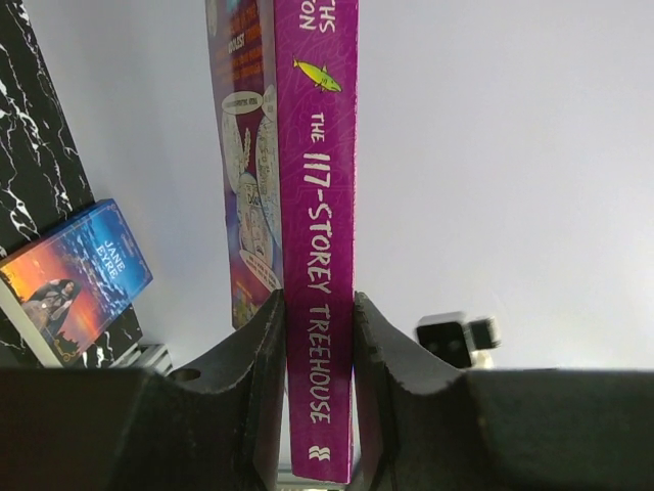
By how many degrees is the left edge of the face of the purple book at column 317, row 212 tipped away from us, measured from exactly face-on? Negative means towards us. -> 7
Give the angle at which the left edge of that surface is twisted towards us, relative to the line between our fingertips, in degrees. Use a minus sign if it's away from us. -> -5
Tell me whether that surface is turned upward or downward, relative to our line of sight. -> downward
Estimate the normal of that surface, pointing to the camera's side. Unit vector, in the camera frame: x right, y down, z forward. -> (-0.10, 0.32, -0.94)
